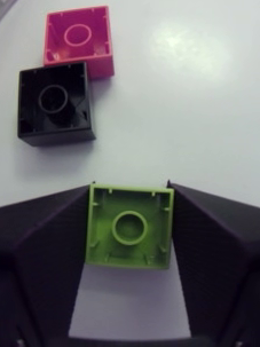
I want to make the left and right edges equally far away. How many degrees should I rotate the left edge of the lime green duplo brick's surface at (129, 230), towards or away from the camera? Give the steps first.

Normal (right, down, forward): x=0.00, y=-0.06, z=-1.00
Result: 0°

